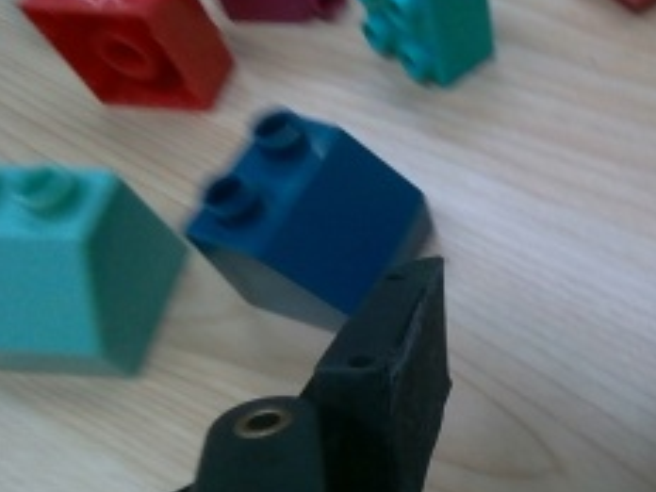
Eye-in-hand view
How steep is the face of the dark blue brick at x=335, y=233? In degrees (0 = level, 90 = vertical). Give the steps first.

Normal (right, down, forward): x=0.49, y=-0.05, z=-0.87
Up: x=-0.30, y=-0.52, z=-0.80
Result: 55°

